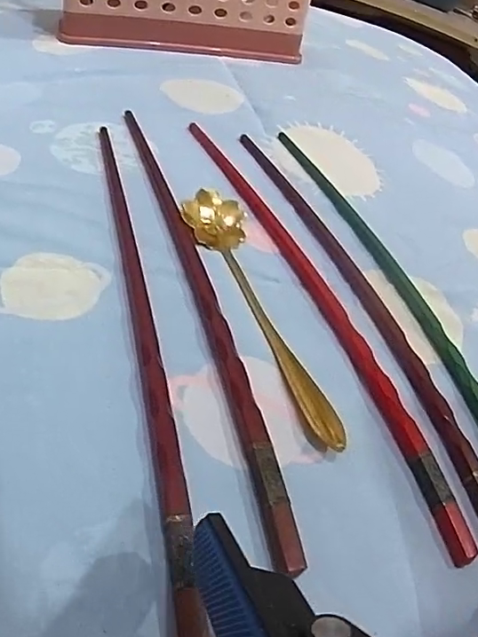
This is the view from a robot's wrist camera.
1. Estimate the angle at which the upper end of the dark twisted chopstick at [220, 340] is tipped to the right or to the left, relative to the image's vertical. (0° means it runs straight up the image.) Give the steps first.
Ends: upper [125, 112]; lower [293, 577]
Result: 20° to the left
